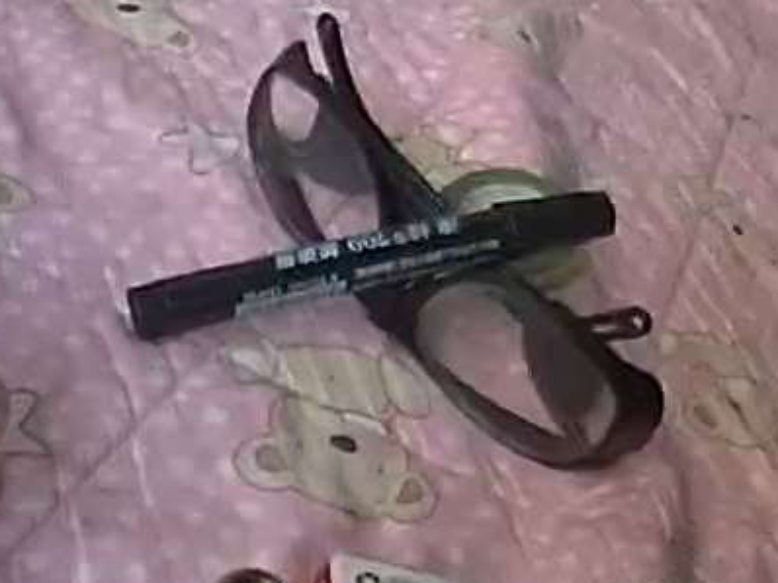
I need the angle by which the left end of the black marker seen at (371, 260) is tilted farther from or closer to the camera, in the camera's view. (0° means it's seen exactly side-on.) 21 degrees closer
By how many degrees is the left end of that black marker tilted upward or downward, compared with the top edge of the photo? 12 degrees down
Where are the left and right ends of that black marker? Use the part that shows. (129, 316) and (614, 212)
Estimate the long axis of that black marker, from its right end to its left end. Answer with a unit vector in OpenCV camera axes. [-0.91, 0.21, -0.35]
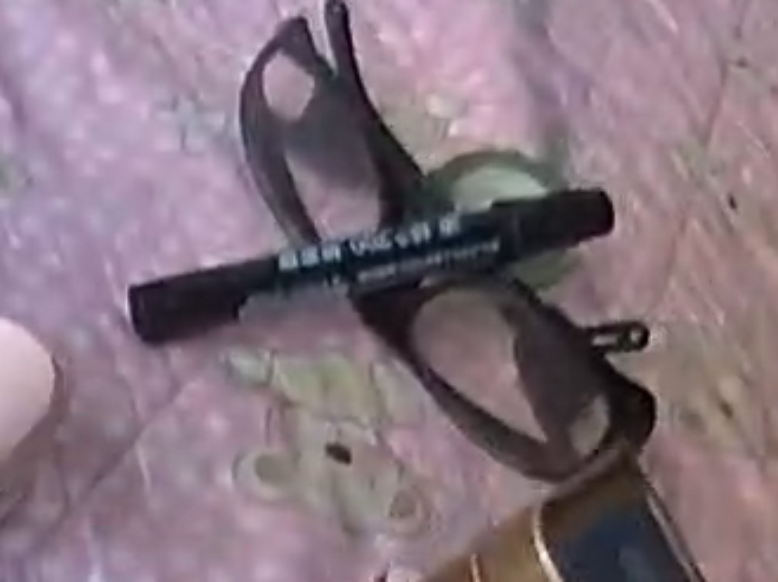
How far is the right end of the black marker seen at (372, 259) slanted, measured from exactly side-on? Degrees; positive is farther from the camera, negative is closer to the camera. 23
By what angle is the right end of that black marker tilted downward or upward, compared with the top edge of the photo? 11 degrees up
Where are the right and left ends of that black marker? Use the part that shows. (614, 211) and (127, 308)
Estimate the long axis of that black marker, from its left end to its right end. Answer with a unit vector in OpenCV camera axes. [0.91, -0.18, 0.38]
